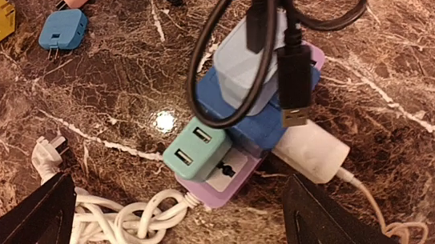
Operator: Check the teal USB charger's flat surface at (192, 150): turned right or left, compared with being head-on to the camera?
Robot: left
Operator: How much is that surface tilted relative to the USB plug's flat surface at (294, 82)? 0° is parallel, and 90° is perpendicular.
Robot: 55 degrees
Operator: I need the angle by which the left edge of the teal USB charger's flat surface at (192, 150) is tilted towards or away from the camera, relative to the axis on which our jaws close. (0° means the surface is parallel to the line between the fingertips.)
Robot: 16 degrees away
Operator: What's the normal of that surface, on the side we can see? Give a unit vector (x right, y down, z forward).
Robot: x=-0.16, y=-0.23, z=-0.96
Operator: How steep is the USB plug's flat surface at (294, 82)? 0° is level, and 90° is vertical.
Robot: 56 degrees
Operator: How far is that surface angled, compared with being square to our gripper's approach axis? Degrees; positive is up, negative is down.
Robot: -2
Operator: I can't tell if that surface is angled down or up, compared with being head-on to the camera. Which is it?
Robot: down
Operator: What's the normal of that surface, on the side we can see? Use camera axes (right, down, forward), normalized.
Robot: x=-0.06, y=0.66, z=-0.75
